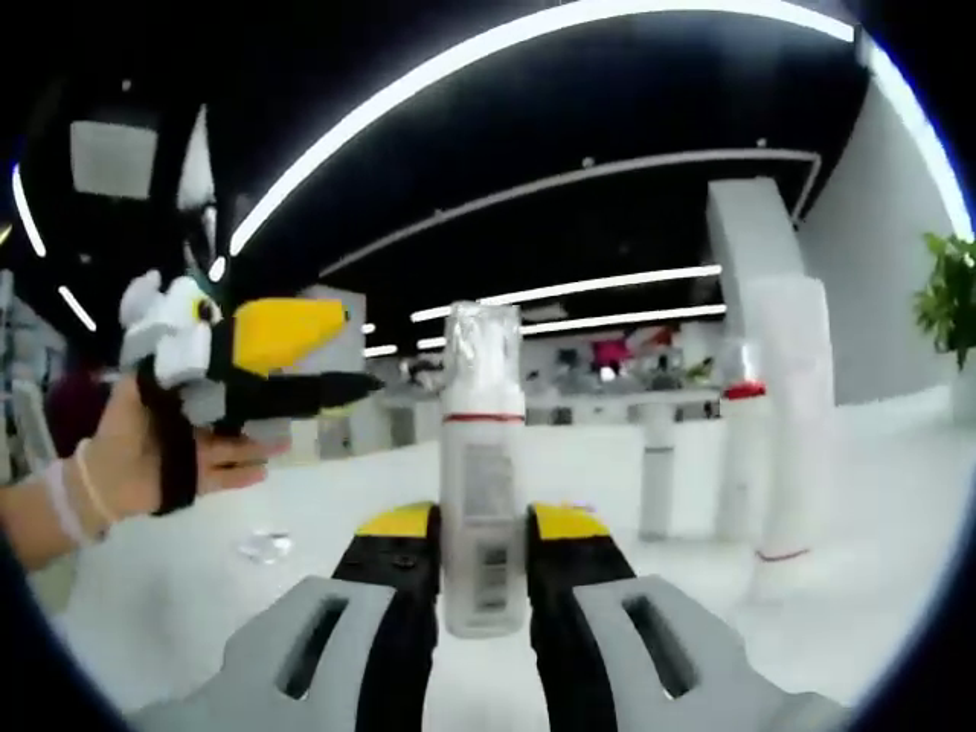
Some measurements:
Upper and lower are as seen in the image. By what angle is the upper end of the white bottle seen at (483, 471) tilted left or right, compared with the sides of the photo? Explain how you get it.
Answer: Ends: upper (482, 302); lower (483, 637)
Result: 0°
